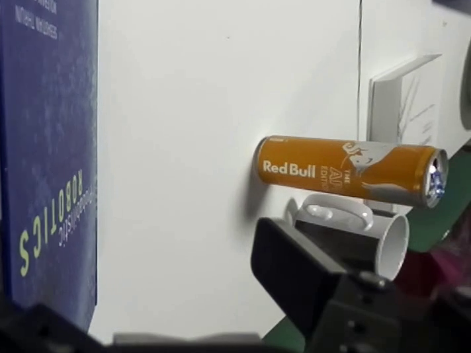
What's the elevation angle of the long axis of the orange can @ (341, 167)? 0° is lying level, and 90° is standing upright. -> 88°
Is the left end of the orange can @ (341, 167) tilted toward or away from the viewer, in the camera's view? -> Away
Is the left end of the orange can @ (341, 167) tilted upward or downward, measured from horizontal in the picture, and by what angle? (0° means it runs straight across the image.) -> 8° up
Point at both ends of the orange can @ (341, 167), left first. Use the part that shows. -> (255, 154) and (445, 182)
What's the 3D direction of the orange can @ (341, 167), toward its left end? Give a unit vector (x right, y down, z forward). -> [-0.85, -0.18, 0.50]
